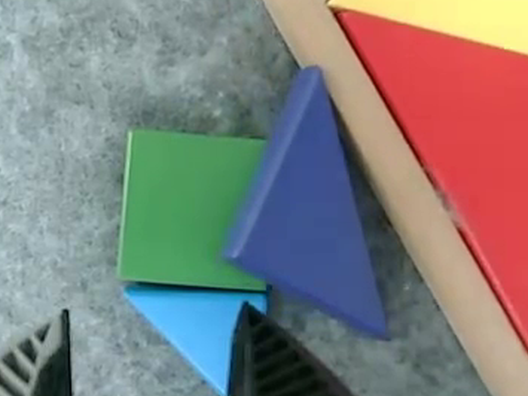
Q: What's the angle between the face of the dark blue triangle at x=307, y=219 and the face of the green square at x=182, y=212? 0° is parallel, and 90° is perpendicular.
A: 13 deg
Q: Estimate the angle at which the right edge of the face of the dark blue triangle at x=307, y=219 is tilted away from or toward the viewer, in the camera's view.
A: Away from the viewer by 30 deg
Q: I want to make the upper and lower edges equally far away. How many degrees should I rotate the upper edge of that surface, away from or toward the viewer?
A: Turn it toward the viewer by 3 deg
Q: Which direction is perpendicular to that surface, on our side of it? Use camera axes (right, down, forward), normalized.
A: [0.44, -0.08, -0.89]
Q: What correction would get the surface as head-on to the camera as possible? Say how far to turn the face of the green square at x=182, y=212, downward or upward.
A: Turn it downward by 7 deg
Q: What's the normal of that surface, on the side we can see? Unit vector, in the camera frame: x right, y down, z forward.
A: [0.23, -0.13, -0.96]
